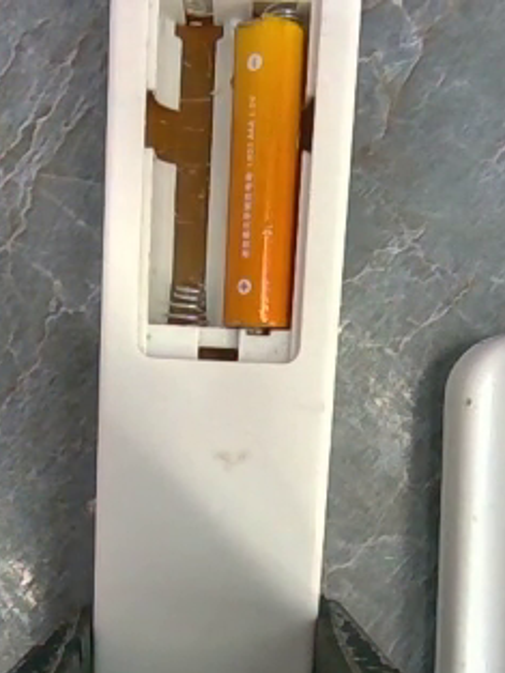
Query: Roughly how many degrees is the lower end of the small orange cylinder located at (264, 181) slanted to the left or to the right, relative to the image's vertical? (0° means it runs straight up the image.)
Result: Left by 3 degrees.
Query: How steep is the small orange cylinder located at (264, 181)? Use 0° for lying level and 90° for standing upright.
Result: 1 degree.
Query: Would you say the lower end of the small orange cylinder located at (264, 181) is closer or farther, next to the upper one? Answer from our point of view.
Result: Closer.
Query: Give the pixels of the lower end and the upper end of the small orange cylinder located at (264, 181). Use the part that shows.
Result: (256, 329) and (274, 15)
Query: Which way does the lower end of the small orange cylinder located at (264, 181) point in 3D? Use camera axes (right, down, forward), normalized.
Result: x=-0.05, y=1.00, z=-0.08
